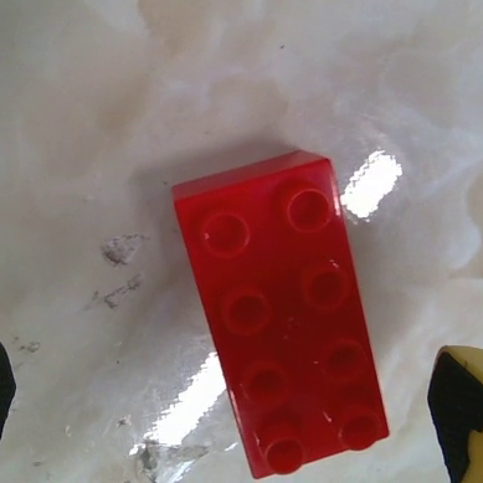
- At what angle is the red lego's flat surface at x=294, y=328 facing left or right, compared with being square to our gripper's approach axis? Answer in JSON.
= {"direction": "right", "degrees": 6}
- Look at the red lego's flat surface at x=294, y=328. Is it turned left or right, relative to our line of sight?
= right
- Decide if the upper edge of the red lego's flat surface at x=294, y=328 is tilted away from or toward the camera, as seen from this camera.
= toward
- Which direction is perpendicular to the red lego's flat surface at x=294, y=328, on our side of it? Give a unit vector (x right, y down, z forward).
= x=0.15, y=0.26, z=-0.95
